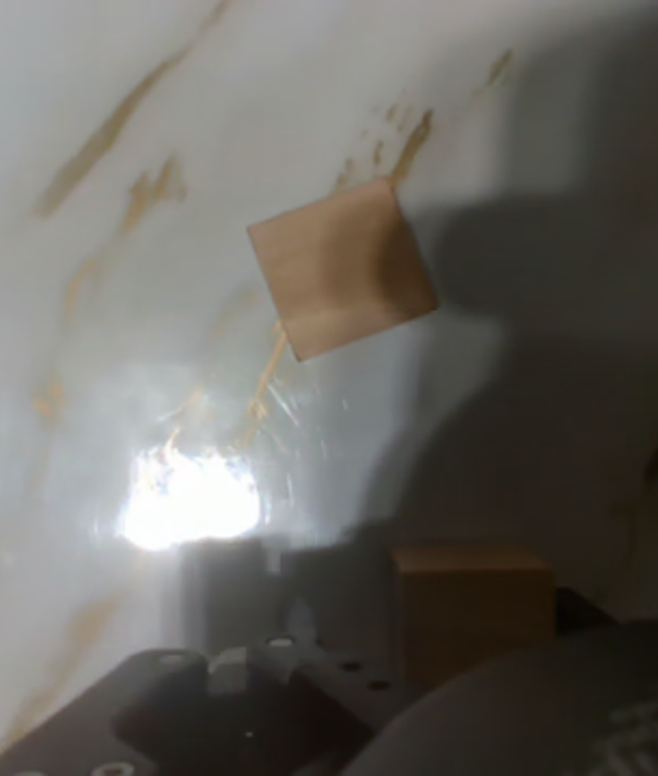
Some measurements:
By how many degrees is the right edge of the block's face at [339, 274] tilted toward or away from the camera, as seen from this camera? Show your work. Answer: Normal (right, down, forward): [0.02, 0.06, -1.00]
Result: 2° away from the camera
